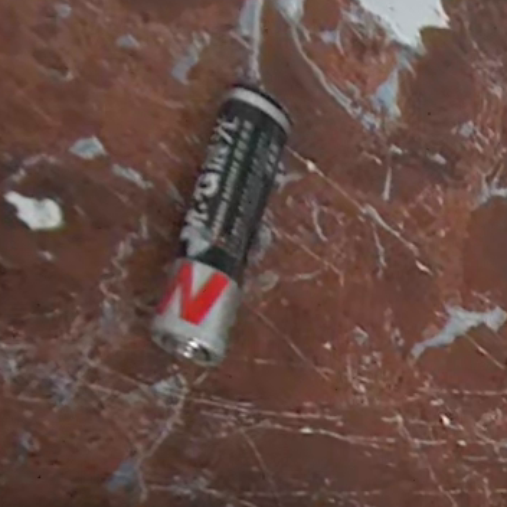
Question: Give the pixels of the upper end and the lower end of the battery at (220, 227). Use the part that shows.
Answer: (261, 91) and (180, 358)

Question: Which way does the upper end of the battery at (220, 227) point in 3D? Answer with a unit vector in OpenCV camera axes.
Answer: [0.32, -0.85, 0.41]

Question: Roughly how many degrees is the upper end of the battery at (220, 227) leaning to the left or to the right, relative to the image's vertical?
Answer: 17° right

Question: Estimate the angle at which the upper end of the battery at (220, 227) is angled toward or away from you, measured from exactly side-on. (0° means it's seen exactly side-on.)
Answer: 25° away

